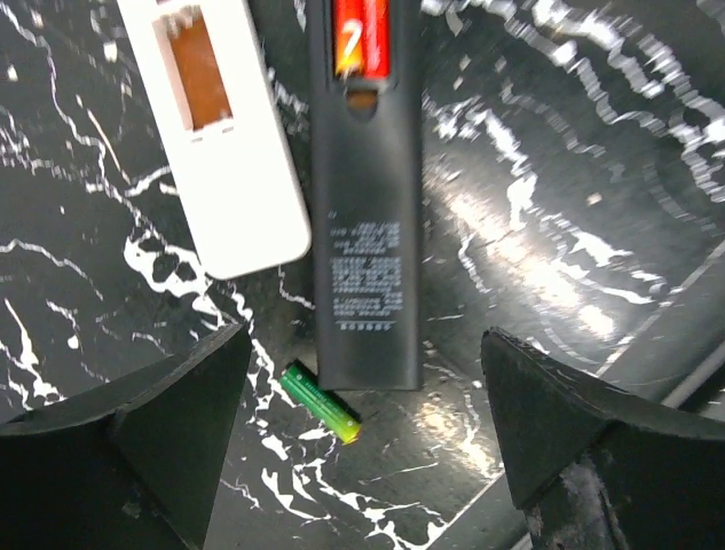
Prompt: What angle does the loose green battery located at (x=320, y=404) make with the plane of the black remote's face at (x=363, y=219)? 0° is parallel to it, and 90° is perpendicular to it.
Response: 3°

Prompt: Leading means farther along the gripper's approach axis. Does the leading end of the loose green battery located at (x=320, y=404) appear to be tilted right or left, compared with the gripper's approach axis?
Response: left

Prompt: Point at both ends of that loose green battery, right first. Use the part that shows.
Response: (x=357, y=438) and (x=283, y=370)

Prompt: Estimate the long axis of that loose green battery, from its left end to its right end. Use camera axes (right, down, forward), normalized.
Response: (0.74, 0.68, -0.02)

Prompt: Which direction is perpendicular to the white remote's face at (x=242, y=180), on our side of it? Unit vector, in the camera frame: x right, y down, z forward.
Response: (-0.04, 0.17, -0.99)

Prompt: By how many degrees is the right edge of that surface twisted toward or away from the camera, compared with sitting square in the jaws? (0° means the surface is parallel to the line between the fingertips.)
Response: 1° toward

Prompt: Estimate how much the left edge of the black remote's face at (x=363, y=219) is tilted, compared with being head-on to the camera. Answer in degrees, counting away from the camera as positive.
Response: 5

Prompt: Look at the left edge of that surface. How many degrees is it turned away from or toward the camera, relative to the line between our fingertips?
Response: 5° away

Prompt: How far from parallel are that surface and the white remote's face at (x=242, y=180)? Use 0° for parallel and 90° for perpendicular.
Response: 4°

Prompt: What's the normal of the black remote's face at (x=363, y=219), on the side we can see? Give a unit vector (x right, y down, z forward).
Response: (-0.09, 0.15, -0.98)

